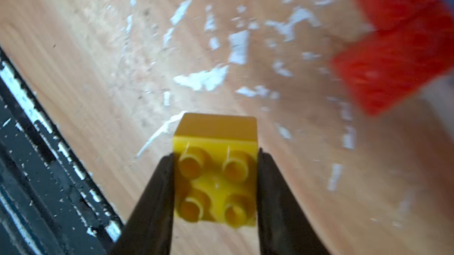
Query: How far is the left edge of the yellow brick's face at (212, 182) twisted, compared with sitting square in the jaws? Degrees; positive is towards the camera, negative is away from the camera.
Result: -4
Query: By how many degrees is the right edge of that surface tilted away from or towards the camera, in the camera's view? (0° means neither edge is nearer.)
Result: towards by 6 deg
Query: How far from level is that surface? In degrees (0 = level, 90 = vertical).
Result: 0 deg
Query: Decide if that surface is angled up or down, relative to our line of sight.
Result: down
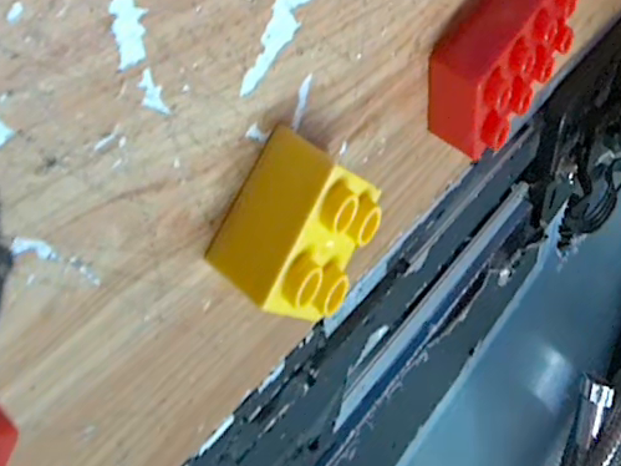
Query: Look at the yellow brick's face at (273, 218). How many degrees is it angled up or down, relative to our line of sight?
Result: up by 10 deg
